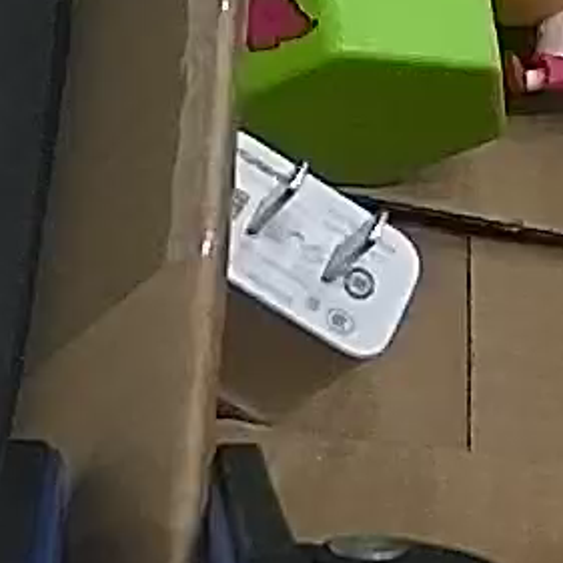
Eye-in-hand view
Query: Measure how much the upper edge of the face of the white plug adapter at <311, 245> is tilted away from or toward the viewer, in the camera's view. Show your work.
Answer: Normal (right, down, forward): (0.38, -0.22, -0.90)
Result: 15 degrees away from the viewer
